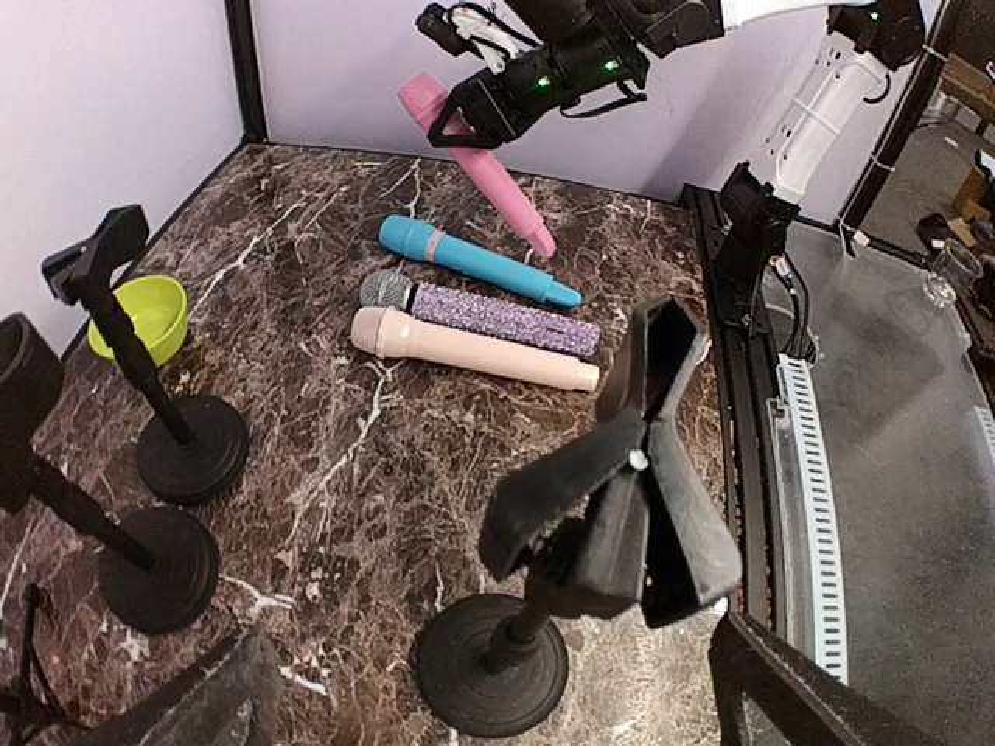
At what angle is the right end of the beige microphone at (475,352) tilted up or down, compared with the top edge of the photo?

12 deg down.

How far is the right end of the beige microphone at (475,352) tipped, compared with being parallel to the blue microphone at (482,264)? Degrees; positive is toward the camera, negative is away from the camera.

-9

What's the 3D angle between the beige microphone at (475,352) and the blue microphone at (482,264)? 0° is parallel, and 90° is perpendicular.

13 deg.

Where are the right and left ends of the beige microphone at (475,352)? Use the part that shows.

(598,379) and (352,325)

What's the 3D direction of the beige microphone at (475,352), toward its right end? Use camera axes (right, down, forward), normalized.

(0.98, 0.22, 0.04)

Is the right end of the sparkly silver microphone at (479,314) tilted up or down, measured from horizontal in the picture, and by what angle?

14 deg down.

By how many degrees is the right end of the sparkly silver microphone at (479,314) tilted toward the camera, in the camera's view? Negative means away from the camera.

4

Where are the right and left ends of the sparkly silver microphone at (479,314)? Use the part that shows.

(597,345) and (361,284)

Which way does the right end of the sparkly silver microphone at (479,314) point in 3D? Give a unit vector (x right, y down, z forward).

(0.97, 0.25, -0.01)

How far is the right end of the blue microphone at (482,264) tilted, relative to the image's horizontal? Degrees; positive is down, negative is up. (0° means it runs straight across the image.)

20

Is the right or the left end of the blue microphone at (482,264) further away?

Left.

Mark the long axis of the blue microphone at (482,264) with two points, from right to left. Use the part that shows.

(582,302) and (381,228)

